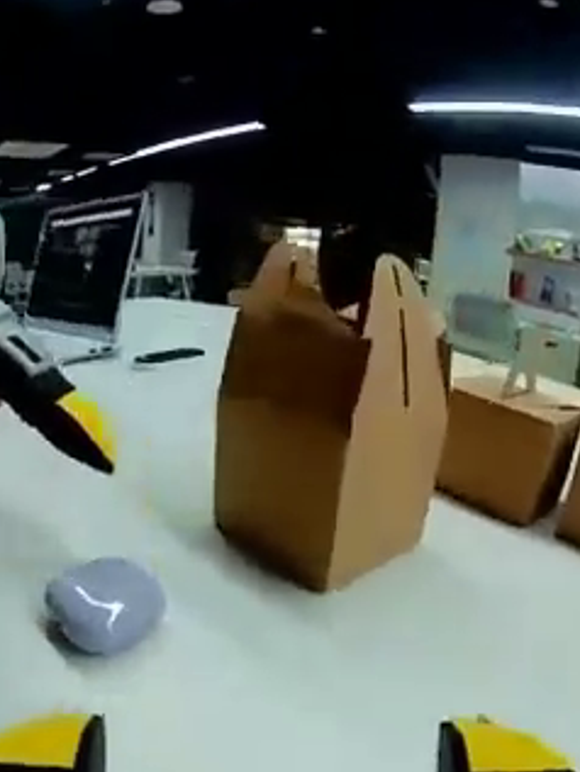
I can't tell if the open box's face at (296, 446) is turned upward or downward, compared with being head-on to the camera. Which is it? Downward
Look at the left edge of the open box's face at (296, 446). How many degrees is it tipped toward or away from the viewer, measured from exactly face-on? Away from the viewer by 43 degrees
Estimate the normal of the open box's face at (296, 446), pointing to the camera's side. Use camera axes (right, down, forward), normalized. (-0.68, 0.07, -0.73)
